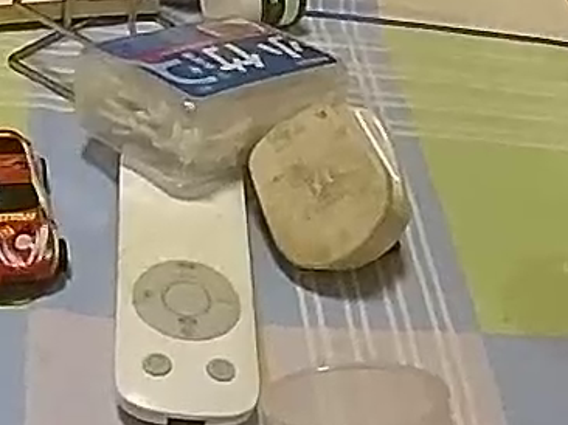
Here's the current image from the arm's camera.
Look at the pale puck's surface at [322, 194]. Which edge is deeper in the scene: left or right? left
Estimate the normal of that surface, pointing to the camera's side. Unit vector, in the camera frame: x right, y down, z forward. (-0.44, -0.11, -0.89)
